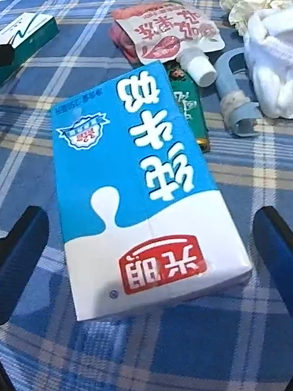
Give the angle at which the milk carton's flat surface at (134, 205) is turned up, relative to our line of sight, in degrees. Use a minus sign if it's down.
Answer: 21
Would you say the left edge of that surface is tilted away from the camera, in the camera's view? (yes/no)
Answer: Yes.
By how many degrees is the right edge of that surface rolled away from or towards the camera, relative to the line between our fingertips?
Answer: Towards the camera by 16°.
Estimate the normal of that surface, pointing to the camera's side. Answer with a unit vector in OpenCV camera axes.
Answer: (-0.27, -0.38, -0.89)
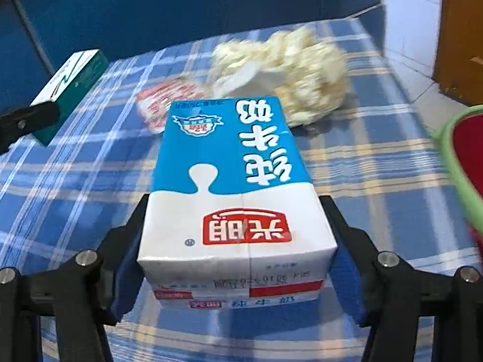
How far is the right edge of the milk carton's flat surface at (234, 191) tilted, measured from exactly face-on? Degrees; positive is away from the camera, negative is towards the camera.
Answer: 1
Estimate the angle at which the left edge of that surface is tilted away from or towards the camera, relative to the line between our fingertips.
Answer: Towards the camera by 1°.
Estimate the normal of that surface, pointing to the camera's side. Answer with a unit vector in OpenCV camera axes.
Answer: (0.03, -0.72, -0.69)
